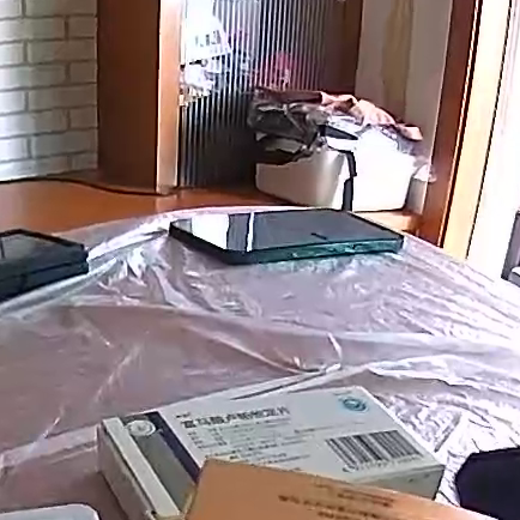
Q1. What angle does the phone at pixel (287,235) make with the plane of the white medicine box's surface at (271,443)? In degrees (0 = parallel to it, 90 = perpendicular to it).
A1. 0 deg.

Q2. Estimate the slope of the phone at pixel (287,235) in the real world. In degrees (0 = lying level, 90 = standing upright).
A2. 1 deg.

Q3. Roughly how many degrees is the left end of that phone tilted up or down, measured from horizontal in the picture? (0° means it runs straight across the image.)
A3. 1 deg down.

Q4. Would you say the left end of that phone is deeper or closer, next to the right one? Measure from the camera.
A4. Closer.

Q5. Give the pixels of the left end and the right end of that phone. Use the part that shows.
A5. (170,241) and (404,236)

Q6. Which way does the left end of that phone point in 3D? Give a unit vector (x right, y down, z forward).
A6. x=-0.87, y=0.07, z=-0.49

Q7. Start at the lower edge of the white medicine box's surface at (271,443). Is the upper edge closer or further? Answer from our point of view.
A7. Further.

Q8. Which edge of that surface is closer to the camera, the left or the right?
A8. The left edge.

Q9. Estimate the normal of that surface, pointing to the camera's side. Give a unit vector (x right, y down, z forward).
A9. x=0.10, y=-0.95, z=-0.31

